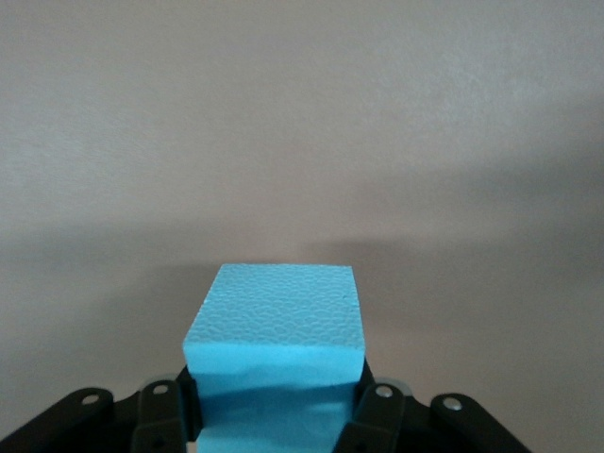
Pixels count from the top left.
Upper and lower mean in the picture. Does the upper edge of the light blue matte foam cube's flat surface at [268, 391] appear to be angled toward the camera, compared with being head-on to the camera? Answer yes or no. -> yes
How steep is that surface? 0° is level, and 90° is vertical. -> 9 degrees
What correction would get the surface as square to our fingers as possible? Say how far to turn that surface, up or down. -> turn it up by 12 degrees
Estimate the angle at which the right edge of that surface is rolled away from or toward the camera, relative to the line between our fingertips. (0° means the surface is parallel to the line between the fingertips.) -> toward the camera by 3 degrees
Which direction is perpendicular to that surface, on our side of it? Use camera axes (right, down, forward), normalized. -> (-0.06, 0.29, -0.96)
